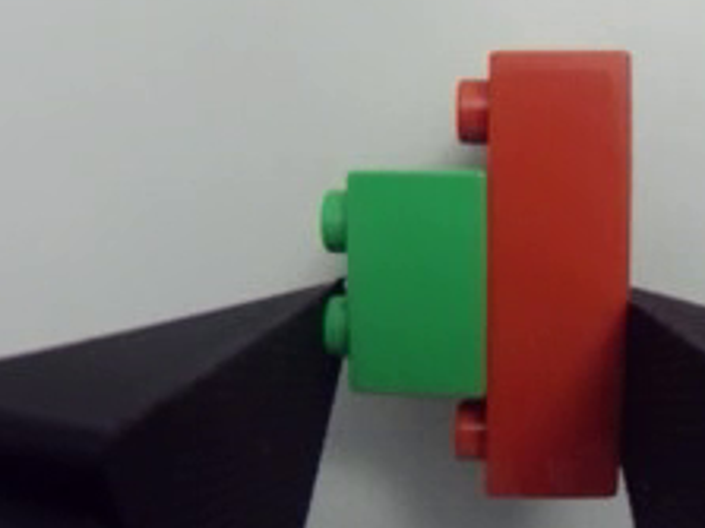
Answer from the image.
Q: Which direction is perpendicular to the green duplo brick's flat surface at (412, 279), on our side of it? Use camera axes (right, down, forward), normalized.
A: (-0.24, 0.06, -0.97)
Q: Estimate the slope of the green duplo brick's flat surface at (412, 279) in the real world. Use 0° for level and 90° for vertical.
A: 4°
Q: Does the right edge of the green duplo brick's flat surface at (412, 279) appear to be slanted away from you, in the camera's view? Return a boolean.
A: false
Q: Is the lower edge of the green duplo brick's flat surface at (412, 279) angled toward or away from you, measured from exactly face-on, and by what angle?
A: away by 5°
